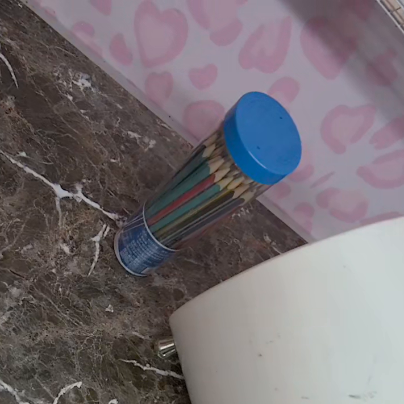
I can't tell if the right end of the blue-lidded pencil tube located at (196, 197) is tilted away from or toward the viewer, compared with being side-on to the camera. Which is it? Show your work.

Ends: right (289, 114); left (121, 264)
Axis, left to right (right, down, forward): [0.63, -0.49, -0.60]
Result: Toward the viewer.

